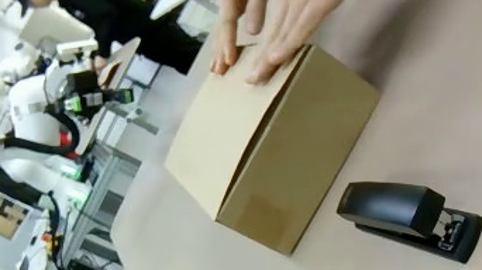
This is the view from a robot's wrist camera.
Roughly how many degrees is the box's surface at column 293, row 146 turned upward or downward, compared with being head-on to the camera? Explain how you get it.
Normal (right, down, forward): x=0.26, y=0.23, z=-0.94
Result: 15 degrees down.

